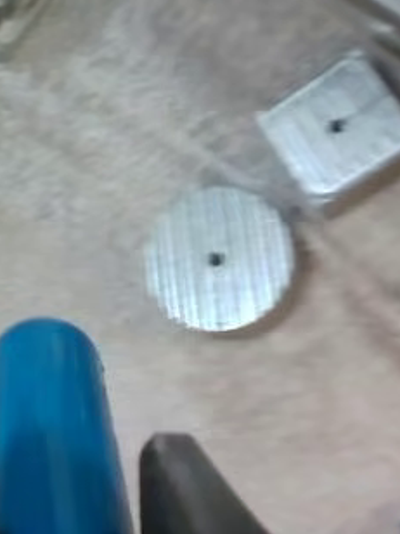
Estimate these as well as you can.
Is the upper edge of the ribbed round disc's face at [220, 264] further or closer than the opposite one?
further
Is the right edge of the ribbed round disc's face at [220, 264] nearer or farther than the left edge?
nearer
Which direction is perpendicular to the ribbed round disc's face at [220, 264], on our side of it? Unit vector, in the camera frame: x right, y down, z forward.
[-0.25, -0.17, -0.95]
